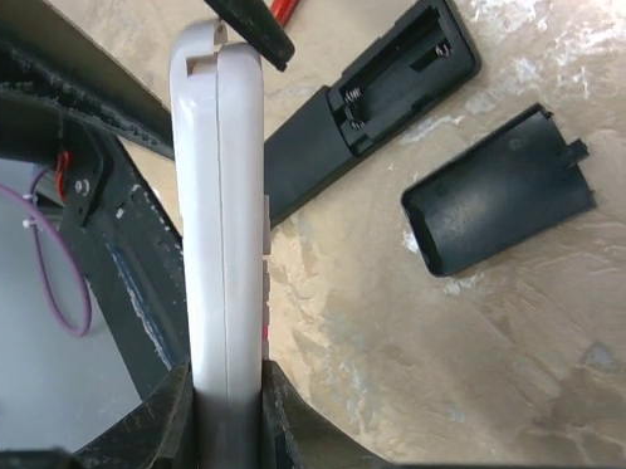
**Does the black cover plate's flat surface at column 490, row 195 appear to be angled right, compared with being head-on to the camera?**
Nope

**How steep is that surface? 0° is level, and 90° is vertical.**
1 degree

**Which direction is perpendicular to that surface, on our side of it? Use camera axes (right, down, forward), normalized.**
[-0.64, -0.06, -0.77]

